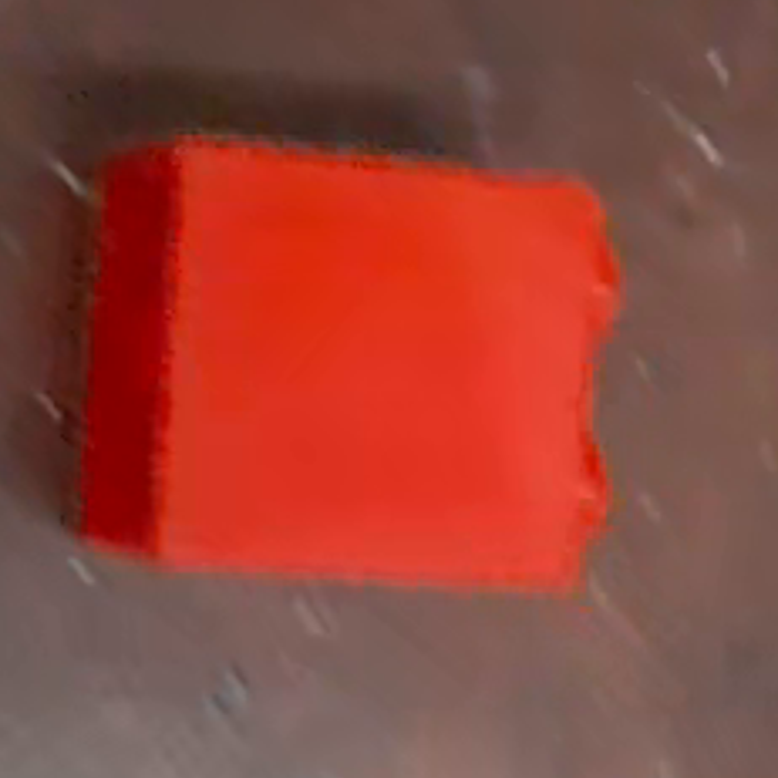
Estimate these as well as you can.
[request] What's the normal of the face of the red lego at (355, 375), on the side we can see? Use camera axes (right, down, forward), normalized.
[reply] x=0.51, y=0.02, z=-0.86
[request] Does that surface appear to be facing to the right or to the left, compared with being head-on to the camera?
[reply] to the right
